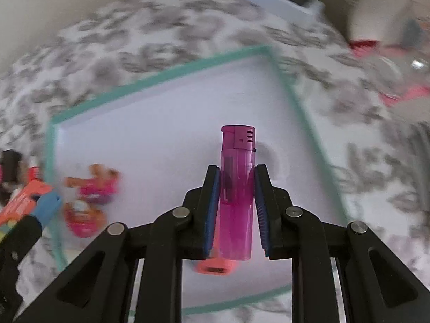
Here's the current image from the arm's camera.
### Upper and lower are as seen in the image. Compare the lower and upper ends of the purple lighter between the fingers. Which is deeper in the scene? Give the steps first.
Ends: lower 232,260; upper 240,125
Axis, upper to lower (right, down, forward): (-0.06, 1.00, 0.08)
Result: Lower

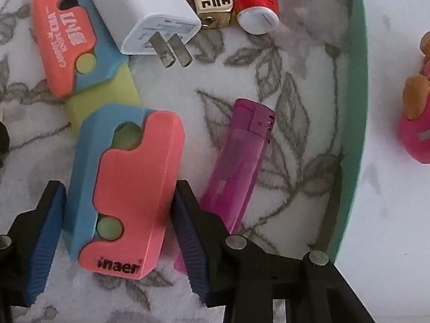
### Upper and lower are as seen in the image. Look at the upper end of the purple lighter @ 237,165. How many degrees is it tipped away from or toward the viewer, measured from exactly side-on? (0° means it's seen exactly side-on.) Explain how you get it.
Ends: upper 255,102; lower 214,227
Axis, lower to upper (right, down, forward): (0.32, -0.94, 0.10)
Result: 6° away

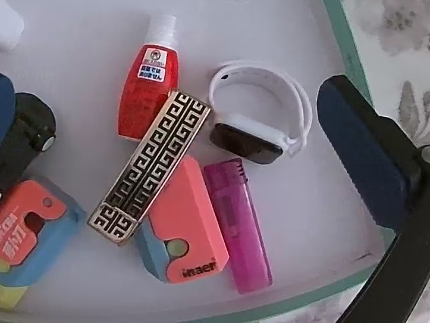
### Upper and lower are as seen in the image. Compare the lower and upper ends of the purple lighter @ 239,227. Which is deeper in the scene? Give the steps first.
Ends: lower 258,291; upper 220,161
Axis, upper to lower (right, down, forward): (0.28, 0.96, 0.08)
Result: Lower

